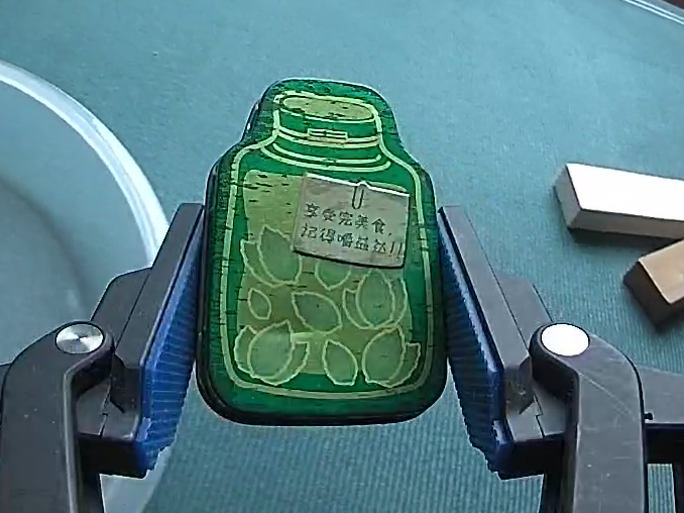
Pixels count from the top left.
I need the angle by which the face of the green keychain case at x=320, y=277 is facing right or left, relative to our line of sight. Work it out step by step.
Normal (right, down, forward): [0.20, -0.28, -0.94]
Result: 10° right.
